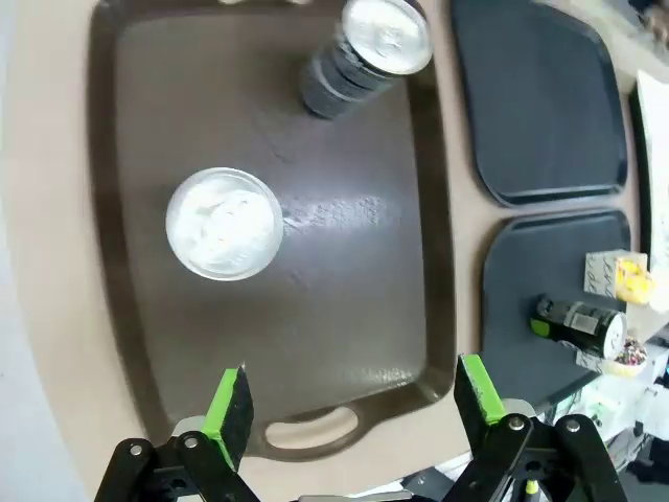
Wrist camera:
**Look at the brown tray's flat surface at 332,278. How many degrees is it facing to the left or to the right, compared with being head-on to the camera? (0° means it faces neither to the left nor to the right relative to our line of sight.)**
19 deg to the right.

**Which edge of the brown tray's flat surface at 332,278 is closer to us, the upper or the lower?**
The upper edge.

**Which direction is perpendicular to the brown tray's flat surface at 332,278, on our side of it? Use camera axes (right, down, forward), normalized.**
[0.33, 0.11, -0.94]

